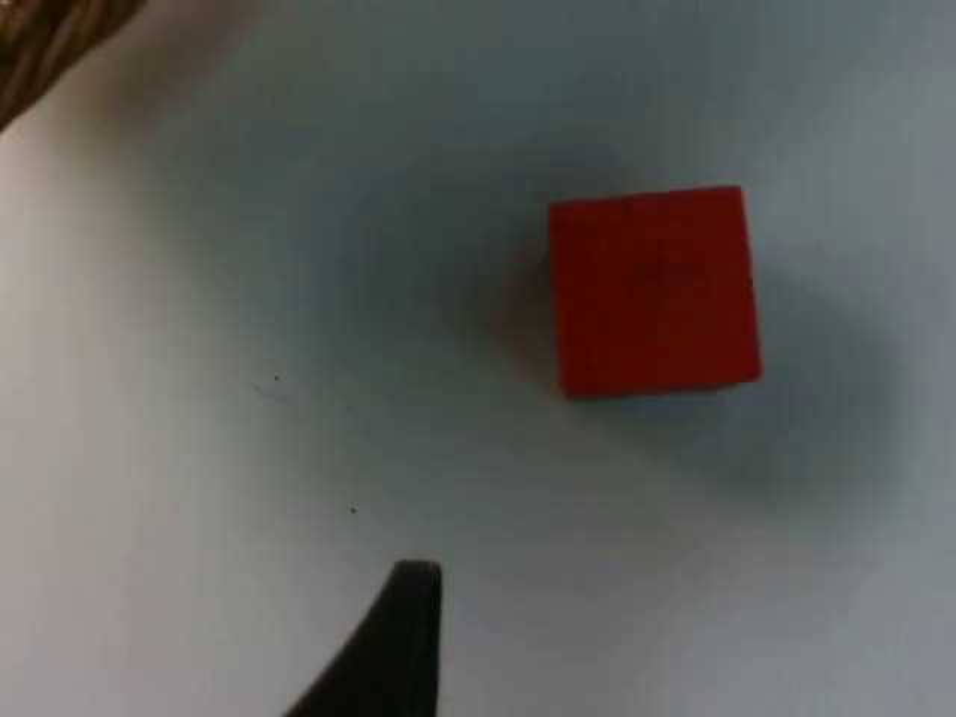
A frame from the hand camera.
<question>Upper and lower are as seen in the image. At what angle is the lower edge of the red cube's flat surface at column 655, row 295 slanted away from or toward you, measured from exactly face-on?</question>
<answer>toward me by 13 degrees</answer>
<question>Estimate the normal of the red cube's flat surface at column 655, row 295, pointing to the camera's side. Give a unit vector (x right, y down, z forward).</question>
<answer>(-0.09, -0.15, -0.98)</answer>
